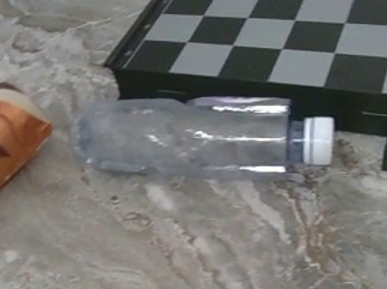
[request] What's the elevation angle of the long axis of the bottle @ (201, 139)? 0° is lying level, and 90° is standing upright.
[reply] 1 degree
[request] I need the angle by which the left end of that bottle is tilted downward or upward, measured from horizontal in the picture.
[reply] Upward by 1 degree
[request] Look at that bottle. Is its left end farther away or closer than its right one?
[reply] Farther away
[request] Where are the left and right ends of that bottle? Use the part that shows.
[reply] (72, 137) and (333, 142)
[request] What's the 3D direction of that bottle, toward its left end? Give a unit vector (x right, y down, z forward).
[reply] [-0.98, -0.02, 0.21]
